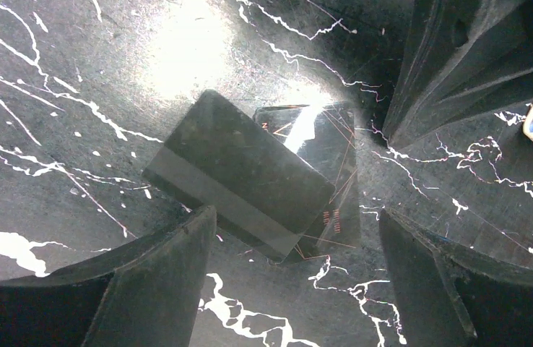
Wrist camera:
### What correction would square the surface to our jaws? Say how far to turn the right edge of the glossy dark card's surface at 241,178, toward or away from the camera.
turn it toward the camera by 18 degrees

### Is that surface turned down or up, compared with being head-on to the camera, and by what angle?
down by 11 degrees

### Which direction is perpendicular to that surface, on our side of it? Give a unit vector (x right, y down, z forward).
(0.20, 0.17, -0.96)

